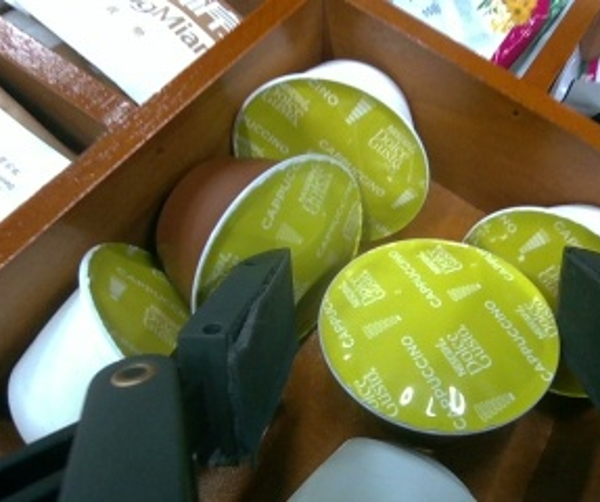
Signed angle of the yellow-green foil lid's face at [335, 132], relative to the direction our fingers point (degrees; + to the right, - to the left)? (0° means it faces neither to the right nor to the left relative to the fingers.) -11
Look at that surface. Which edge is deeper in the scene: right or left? The left edge
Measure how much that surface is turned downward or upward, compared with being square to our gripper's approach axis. 27 deg downward
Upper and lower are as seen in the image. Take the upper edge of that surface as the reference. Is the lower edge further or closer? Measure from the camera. Further
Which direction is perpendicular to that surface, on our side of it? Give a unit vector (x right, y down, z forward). (-0.30, 0.69, -0.65)
